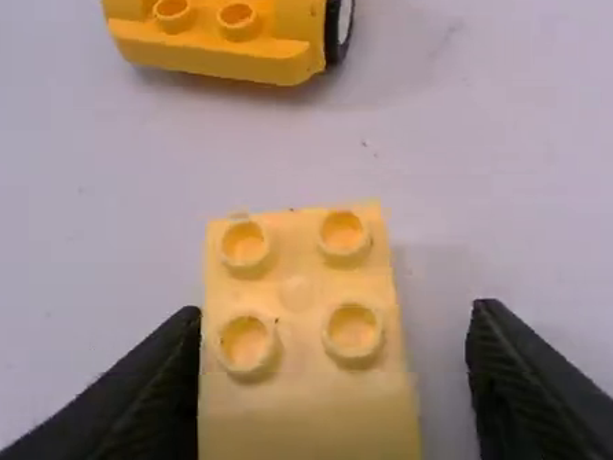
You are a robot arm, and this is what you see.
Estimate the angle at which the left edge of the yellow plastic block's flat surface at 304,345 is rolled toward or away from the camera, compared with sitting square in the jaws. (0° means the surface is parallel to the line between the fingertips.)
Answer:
Away by 1°
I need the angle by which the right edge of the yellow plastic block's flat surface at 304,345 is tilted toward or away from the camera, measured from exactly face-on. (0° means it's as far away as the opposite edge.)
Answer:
Toward by 5°
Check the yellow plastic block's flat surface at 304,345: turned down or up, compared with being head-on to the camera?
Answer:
Up
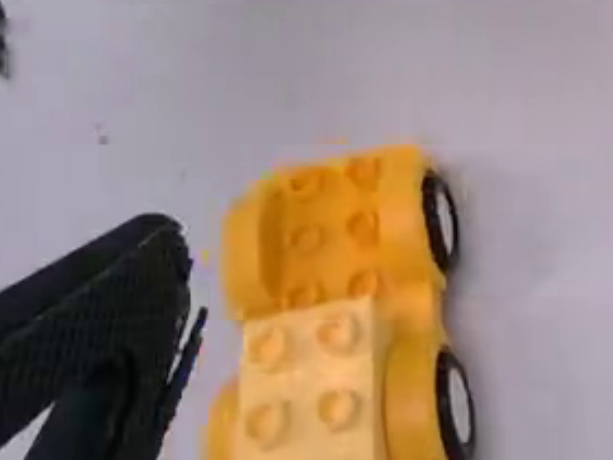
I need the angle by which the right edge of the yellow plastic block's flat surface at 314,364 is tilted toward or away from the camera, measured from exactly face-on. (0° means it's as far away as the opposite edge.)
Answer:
Toward by 23°
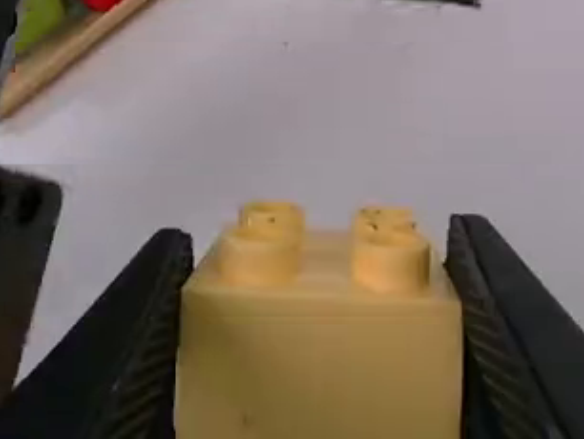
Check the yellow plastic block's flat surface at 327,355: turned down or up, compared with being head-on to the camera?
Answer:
Down
